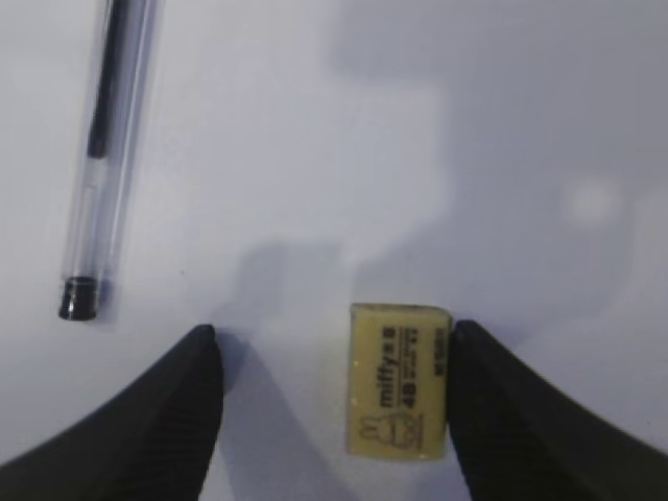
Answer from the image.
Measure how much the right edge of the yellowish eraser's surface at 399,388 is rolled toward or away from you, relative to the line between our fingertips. 5 deg toward
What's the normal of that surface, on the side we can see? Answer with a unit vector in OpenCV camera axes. x=-0.07, y=0.06, z=-1.00
